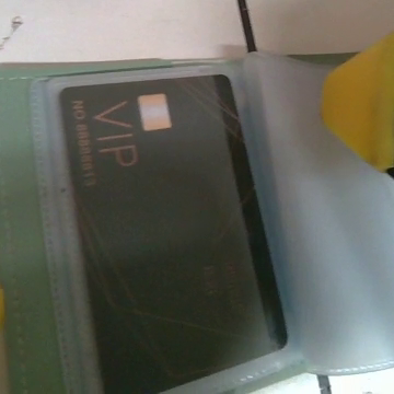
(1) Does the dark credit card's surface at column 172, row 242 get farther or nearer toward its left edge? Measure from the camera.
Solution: nearer
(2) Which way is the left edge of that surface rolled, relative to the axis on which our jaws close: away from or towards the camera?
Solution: towards
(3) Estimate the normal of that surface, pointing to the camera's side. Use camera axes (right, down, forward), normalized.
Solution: [0.30, -0.10, -0.95]
